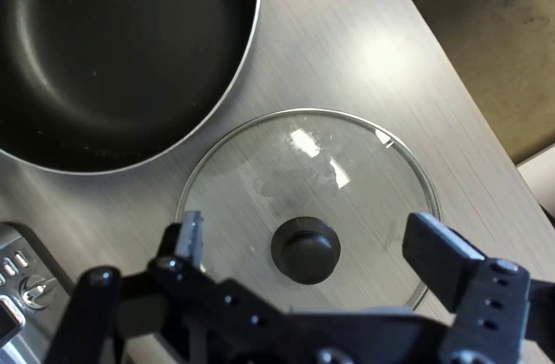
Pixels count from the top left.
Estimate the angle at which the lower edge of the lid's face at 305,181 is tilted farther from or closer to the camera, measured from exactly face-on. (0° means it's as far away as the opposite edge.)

Farther from the camera by 10 degrees

